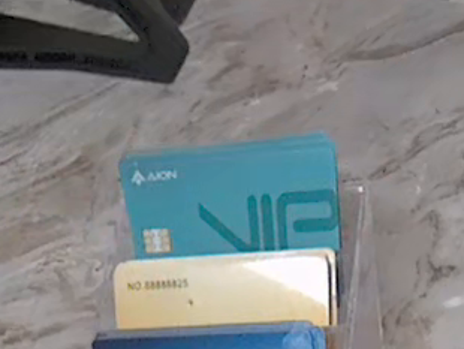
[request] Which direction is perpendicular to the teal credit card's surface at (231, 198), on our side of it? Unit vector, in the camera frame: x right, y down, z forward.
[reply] (-0.33, -0.25, -0.91)
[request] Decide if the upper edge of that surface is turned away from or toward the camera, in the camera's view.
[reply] Away
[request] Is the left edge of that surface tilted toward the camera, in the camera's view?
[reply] No
